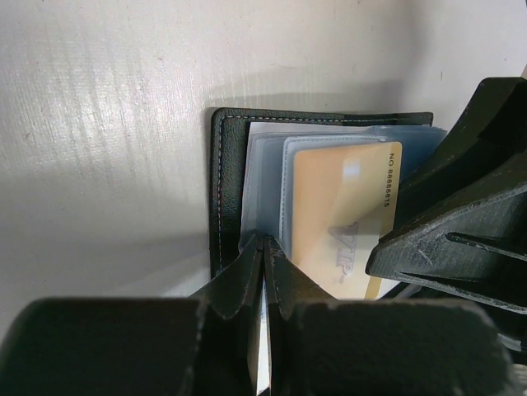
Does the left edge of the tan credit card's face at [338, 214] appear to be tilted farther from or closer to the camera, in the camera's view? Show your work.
Normal (right, down, forward): (0.29, 0.31, -0.90)
Result: closer
